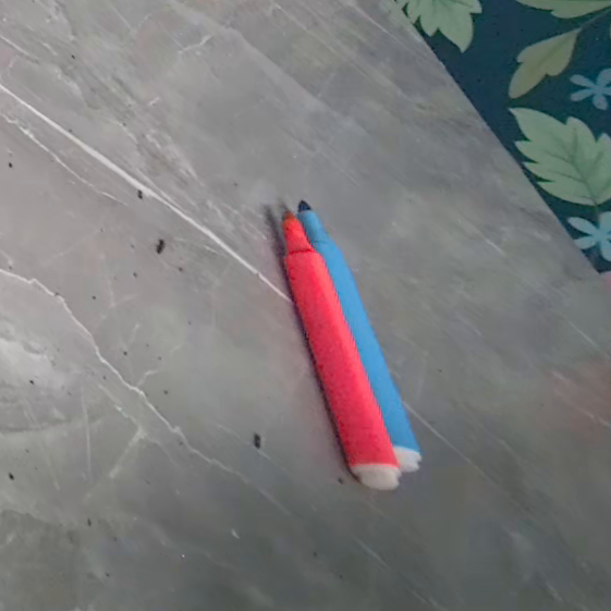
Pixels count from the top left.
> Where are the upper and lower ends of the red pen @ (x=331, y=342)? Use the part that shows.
(x=285, y=211) and (x=383, y=490)
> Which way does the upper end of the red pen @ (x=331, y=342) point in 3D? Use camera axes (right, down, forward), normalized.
x=-0.18, y=-0.87, z=0.46
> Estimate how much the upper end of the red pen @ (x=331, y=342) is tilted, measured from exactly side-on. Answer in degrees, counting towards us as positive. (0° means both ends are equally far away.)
-26
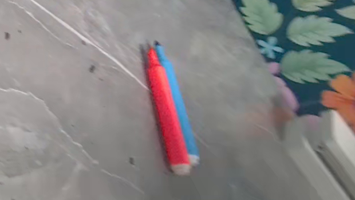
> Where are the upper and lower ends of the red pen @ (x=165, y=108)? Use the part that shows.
(x=149, y=48) and (x=182, y=174)
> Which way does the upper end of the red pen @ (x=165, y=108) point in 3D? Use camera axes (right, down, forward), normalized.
x=-0.21, y=-0.89, z=0.42
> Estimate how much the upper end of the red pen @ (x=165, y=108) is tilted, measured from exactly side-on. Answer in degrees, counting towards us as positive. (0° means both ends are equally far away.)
-24
